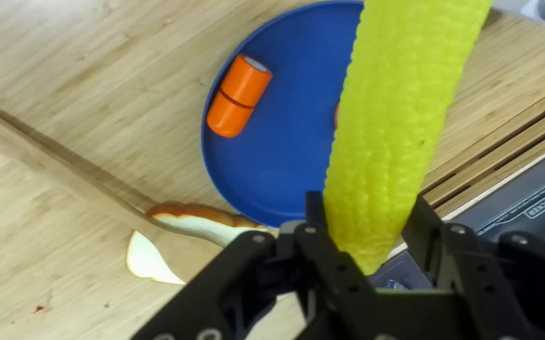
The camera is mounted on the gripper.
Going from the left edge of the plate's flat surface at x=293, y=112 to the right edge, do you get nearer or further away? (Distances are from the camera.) Further away
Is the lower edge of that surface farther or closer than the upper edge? Farther
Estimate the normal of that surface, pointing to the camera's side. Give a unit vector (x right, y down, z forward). [0.24, 0.60, -0.77]
